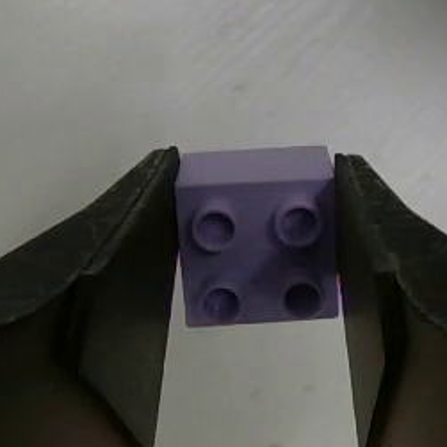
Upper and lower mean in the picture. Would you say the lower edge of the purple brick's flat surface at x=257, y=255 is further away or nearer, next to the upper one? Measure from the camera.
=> Further away
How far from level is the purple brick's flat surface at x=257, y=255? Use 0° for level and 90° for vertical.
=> 12 degrees
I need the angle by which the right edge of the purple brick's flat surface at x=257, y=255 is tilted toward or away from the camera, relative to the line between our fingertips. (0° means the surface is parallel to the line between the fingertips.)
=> 3 degrees away from the camera
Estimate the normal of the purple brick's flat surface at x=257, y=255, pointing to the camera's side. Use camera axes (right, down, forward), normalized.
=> (-0.03, 0.37, -0.93)
